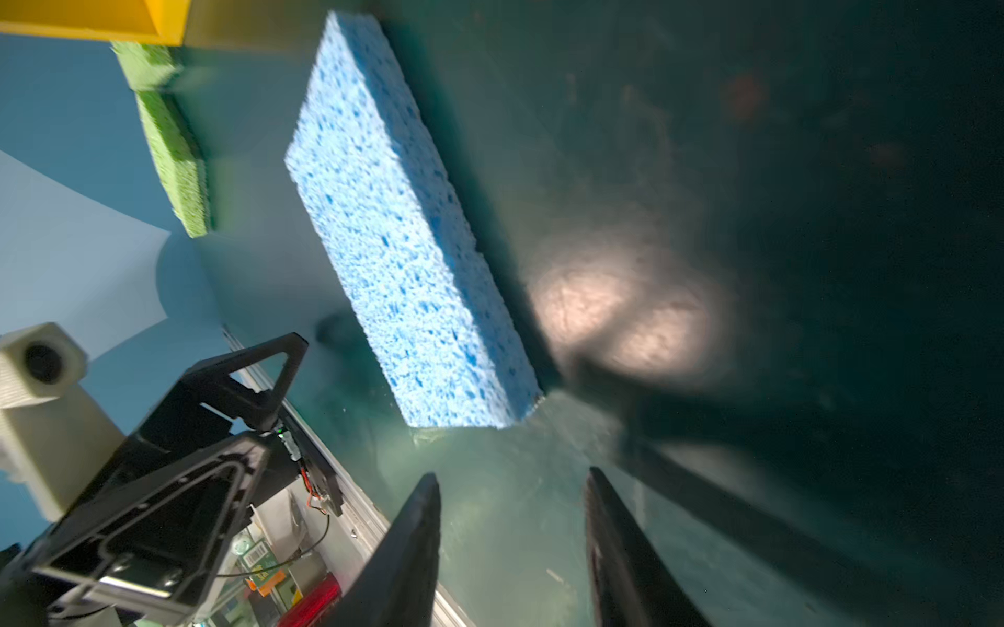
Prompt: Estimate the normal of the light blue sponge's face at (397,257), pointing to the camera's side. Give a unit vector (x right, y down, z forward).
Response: x=-0.64, y=0.38, z=-0.67

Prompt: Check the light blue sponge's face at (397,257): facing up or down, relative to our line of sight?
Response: Down.

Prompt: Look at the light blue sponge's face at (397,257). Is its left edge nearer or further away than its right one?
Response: Further away.

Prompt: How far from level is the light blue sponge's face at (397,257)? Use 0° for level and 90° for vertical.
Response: 1°.

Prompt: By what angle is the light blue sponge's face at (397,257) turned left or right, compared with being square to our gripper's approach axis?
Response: 40° left.

